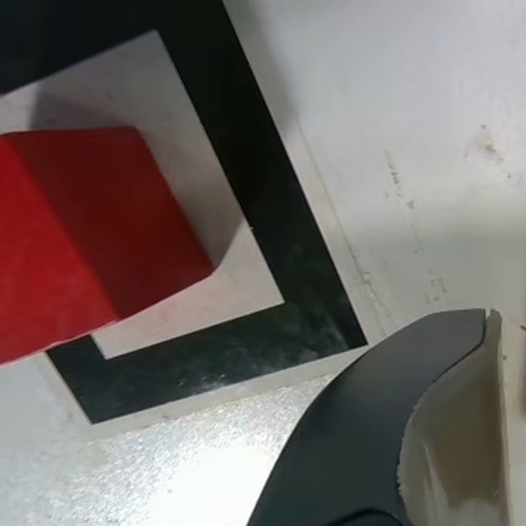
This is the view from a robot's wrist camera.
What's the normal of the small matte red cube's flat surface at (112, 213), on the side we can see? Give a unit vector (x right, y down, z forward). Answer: x=0.81, y=-0.32, z=-0.48
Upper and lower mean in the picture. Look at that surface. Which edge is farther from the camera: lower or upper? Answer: The upper edge.
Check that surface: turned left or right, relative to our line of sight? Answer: Right.
